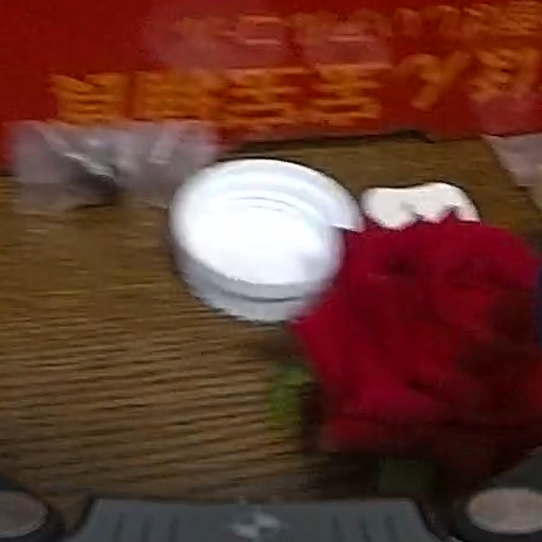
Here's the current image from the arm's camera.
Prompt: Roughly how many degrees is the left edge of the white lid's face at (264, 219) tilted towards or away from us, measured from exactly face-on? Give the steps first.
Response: Normal (right, down, forward): (0.10, -0.64, -0.76)
Result: towards us by 8 degrees

